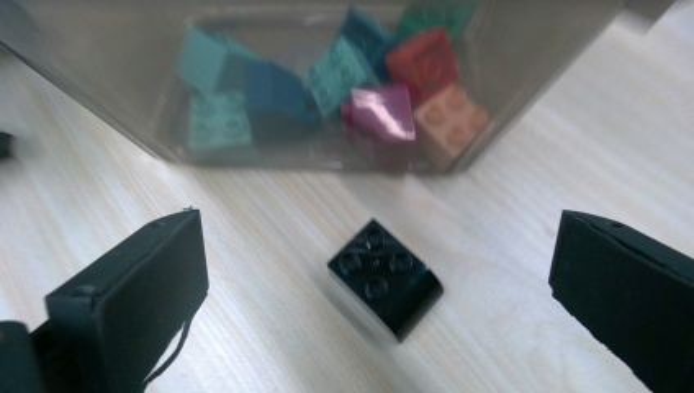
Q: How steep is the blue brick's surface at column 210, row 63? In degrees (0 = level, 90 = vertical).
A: 85°
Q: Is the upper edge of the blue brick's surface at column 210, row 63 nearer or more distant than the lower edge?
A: nearer
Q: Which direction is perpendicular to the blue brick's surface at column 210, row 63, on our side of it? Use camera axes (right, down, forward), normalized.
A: (-0.07, 0.95, -0.31)
